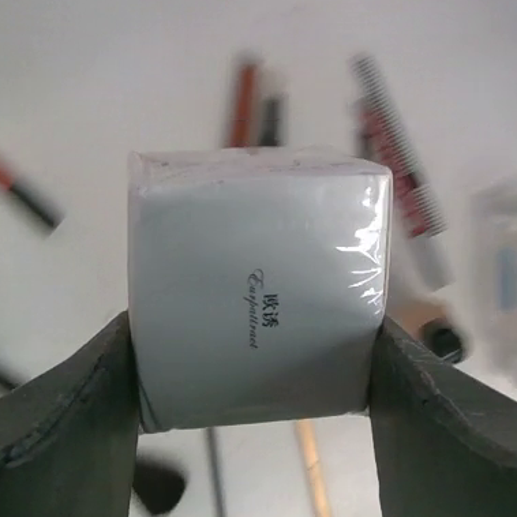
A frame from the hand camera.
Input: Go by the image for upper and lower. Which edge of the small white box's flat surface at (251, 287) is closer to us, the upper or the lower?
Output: the upper edge
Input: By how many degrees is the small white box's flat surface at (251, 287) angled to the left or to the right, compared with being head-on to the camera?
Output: 6° to the right
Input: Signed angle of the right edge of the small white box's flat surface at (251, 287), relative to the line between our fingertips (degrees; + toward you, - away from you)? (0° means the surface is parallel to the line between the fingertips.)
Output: -7
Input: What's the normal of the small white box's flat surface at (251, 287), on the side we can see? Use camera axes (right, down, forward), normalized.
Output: (0.11, 0.29, -0.95)
